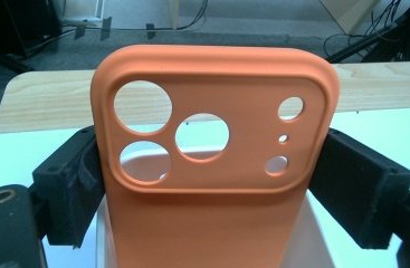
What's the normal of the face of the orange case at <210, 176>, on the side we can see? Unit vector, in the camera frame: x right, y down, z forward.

[0.11, 0.43, -0.90]

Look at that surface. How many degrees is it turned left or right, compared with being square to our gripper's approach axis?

1° right

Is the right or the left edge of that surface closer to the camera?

Left

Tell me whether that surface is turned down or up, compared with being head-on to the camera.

Down

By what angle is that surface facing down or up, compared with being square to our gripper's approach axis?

8° down

